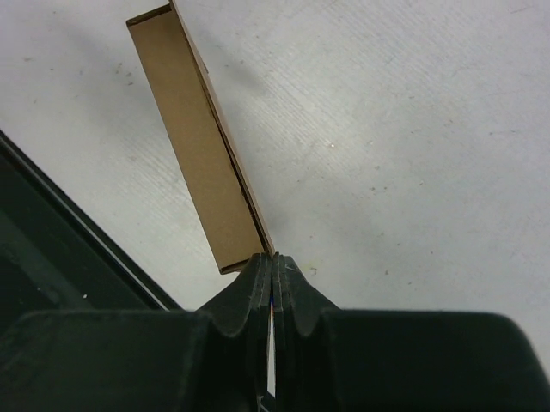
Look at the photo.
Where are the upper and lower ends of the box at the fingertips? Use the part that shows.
(x=151, y=9) and (x=248, y=264)
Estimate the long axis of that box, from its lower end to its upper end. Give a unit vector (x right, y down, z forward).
(-0.36, -0.93, -0.01)
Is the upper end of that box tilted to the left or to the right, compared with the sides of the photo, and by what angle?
to the left by 21°
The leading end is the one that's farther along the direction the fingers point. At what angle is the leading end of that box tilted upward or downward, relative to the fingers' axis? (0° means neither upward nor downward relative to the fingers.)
upward by 40°
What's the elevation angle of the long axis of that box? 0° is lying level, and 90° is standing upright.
0°
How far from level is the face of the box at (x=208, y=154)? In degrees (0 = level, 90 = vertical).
1°
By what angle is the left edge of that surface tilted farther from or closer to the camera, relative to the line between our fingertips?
farther from the camera by 5°
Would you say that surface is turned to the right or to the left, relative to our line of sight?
to the left
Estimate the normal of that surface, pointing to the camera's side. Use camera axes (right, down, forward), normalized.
(-0.08, 0.04, -1.00)
